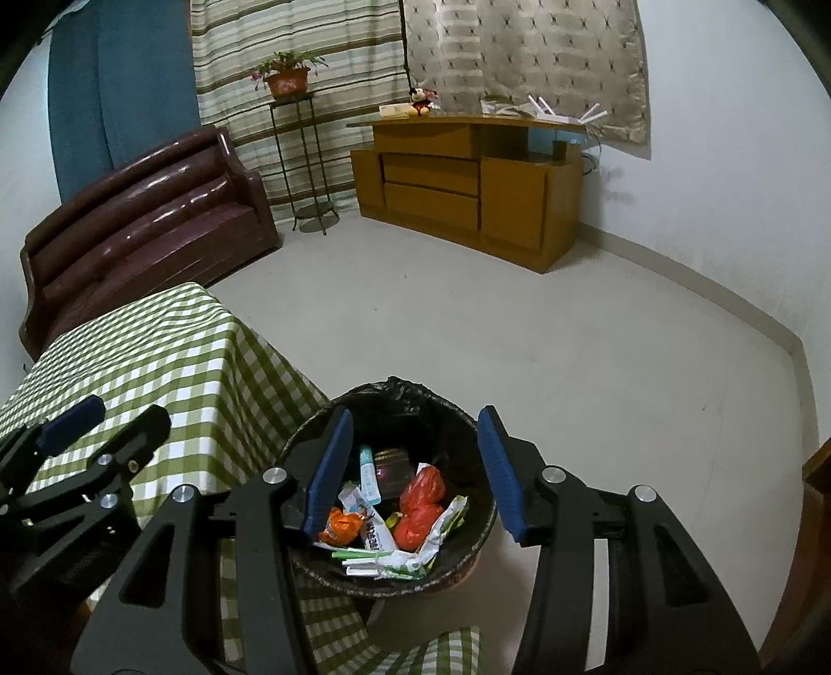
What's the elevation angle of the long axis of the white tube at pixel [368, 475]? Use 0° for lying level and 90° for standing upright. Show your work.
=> Ends: lower [373, 506]; upper [364, 445]
Axis, upper to lower (right, down, forward): (0.20, 0.55, -0.81)
Up: (-0.09, -0.74, -0.67)
Result: 7°
